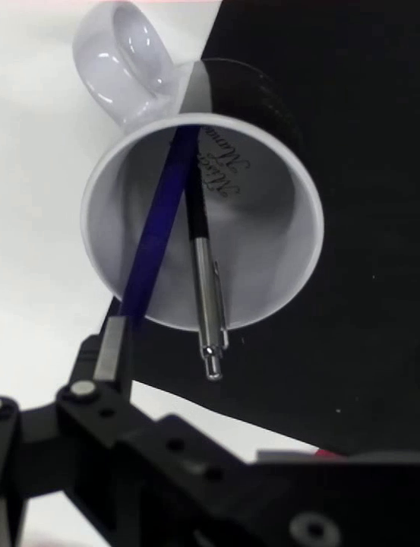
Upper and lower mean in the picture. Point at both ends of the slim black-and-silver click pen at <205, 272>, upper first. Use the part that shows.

<190, 165> and <219, 380>

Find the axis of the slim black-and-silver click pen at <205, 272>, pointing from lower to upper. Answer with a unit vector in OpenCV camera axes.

(-0.13, -0.90, 0.41)

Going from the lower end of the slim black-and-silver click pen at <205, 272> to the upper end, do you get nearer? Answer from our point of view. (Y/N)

N

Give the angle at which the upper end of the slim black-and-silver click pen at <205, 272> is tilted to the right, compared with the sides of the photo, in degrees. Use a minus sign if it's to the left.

-8

